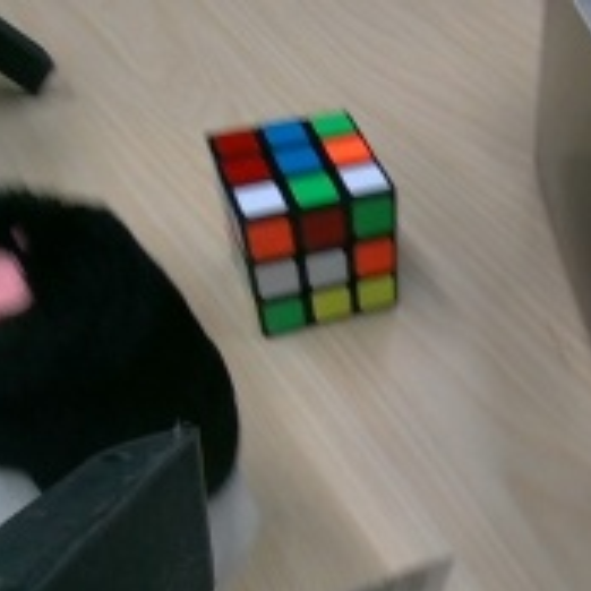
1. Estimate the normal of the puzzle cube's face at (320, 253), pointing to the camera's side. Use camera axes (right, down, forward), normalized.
[0.24, 0.63, -0.74]
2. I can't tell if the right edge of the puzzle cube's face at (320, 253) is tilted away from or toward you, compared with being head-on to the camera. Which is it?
Away from me.
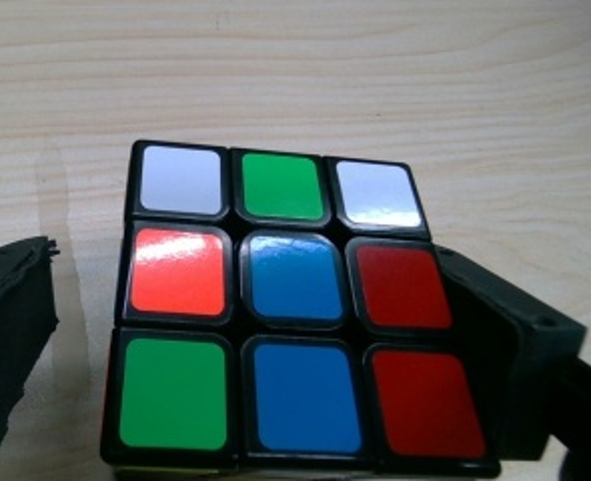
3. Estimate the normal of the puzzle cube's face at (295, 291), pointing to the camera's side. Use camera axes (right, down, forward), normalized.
[0.30, -0.47, -0.83]
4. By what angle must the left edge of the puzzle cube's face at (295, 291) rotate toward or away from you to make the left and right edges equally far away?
Turn it away from me by 19°.
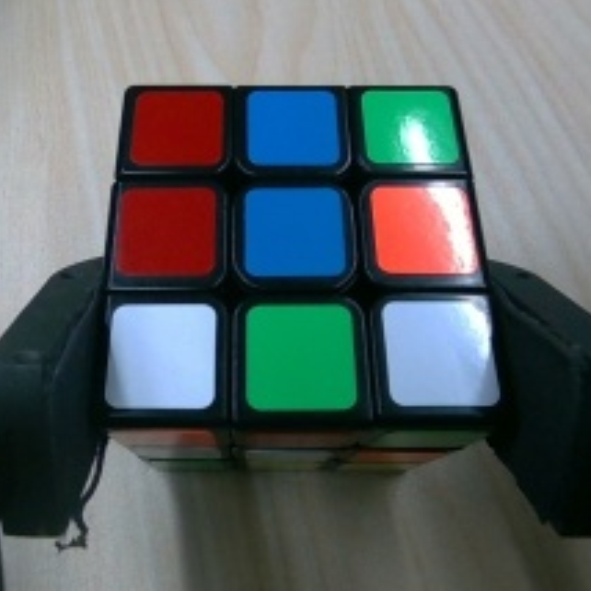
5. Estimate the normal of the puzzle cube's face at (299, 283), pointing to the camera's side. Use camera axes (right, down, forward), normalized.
[0.07, -0.32, -0.94]
